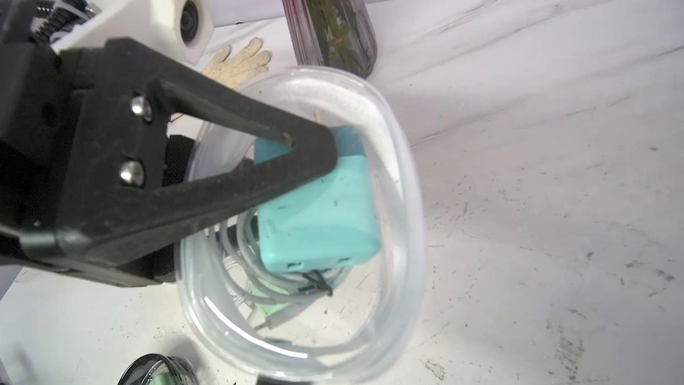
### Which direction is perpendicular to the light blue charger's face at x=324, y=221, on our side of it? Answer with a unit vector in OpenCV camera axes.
[0.15, -0.30, -0.94]

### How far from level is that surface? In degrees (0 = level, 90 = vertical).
25°

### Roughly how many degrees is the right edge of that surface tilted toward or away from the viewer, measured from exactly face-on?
5° away from the viewer

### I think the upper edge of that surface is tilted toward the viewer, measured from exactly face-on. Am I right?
no

